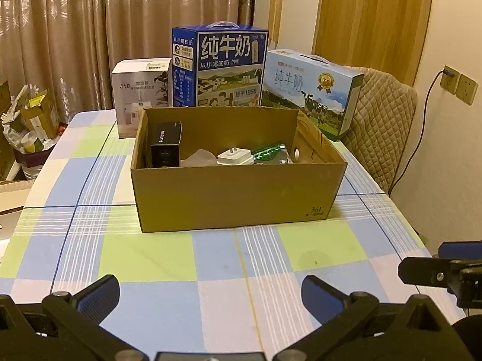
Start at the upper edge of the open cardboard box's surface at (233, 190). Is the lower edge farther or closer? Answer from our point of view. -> Farther.
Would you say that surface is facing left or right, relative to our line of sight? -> Right.
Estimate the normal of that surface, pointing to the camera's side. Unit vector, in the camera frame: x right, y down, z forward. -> [0.21, 0.61, -0.76]
